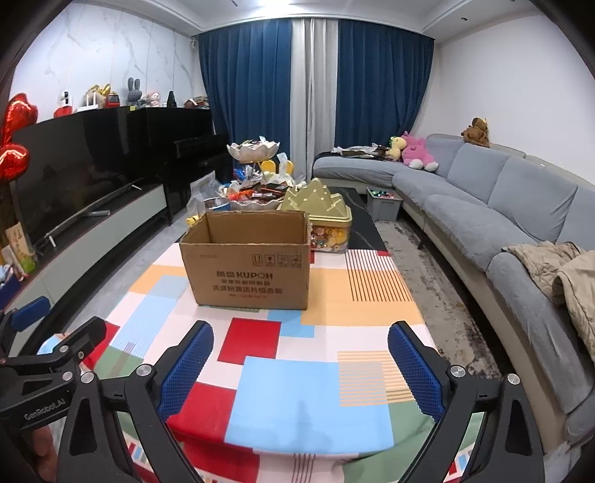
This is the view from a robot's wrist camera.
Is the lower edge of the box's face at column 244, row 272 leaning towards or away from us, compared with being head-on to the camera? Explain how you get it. Normal (right, down, forward): x=-0.03, y=0.50, z=-0.87
Result: Away from us
